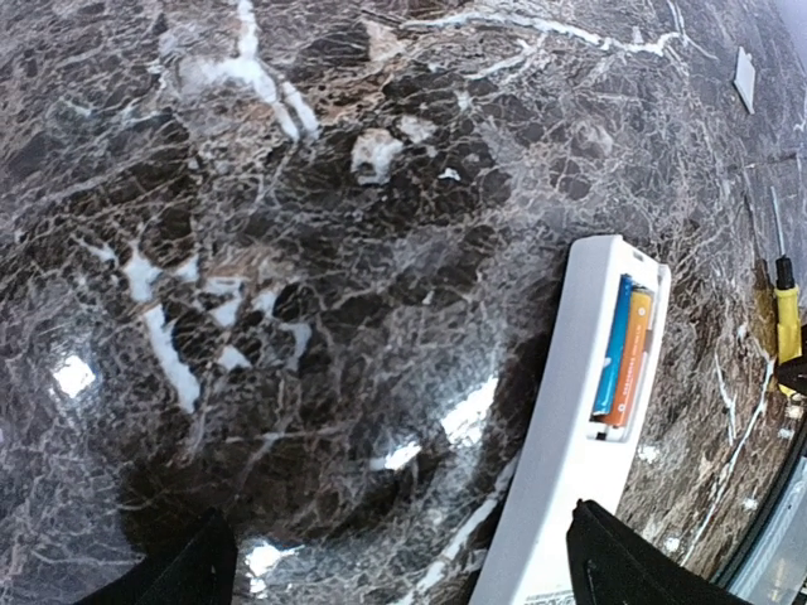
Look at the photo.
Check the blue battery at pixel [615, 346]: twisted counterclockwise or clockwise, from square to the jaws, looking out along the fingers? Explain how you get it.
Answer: Ends: upper [627, 275]; lower [600, 416]
Axis, lower to upper (right, down, forward): (0.25, -0.96, 0.13)
Fingers: (-0.02, -0.40, 0.92)
Result: Clockwise.
